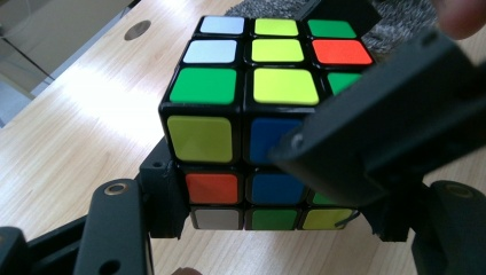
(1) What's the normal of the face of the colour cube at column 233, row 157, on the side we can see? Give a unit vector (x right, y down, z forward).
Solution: (-0.08, 0.70, -0.71)
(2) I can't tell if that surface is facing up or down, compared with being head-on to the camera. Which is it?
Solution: down
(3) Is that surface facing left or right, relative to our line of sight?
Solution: left
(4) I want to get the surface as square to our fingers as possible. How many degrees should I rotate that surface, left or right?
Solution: turn it right by 5°
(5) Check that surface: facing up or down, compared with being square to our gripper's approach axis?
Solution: down
